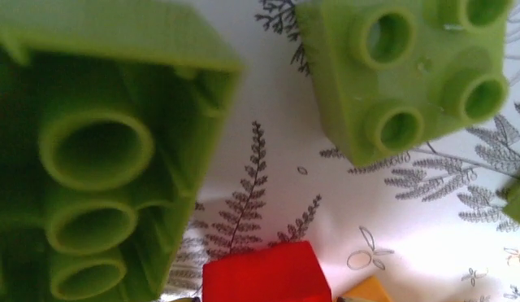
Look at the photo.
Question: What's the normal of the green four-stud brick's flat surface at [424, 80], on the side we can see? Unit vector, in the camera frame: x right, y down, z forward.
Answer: x=0.13, y=0.35, z=-0.93

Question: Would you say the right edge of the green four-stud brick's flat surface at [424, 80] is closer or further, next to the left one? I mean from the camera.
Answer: further

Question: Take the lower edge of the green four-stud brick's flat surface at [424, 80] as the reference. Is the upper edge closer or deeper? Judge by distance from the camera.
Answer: closer

